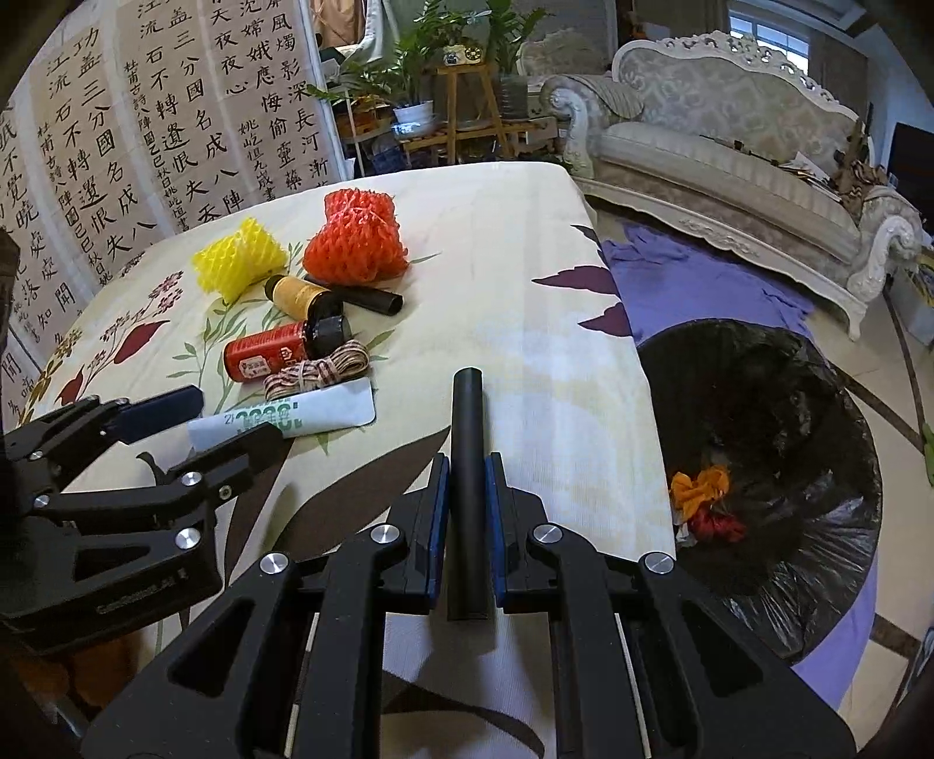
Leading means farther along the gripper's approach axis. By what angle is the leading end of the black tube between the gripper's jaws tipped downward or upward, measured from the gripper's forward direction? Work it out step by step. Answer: Ends: upper (468, 368); lower (466, 620)
Axis, lower to upper (right, down, forward): [0.01, -0.75, 0.66]
Fingers: [0.00, -0.26, 0.97]
Result: 34° up.
